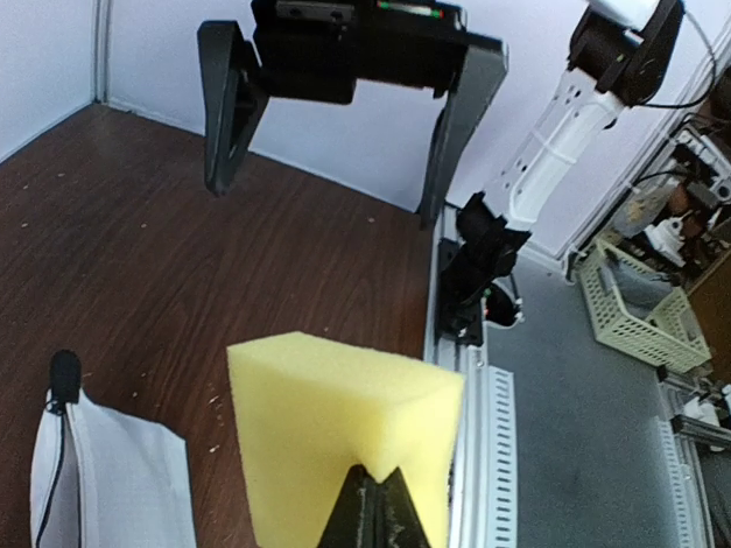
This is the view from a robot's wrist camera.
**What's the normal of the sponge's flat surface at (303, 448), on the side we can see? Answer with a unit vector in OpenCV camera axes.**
x=-0.60, y=0.03, z=-0.80

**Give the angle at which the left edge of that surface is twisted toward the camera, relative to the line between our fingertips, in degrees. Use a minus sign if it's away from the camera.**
-36

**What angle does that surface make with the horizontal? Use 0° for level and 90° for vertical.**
71 degrees

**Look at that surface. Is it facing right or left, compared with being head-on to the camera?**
left

